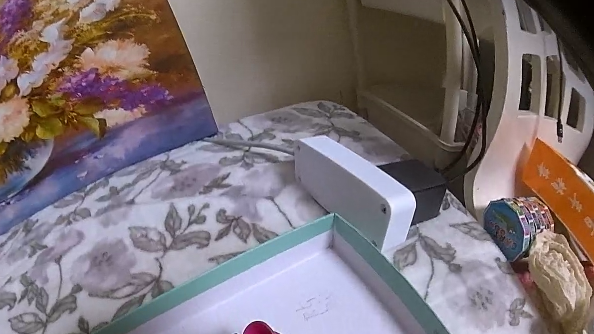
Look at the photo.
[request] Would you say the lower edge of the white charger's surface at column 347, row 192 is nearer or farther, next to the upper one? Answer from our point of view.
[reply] farther
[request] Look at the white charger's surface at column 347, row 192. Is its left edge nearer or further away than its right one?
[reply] further away
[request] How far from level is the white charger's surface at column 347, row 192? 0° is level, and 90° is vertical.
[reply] 82°
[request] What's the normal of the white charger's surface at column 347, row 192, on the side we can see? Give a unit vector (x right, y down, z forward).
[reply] [-0.84, 0.21, -0.50]
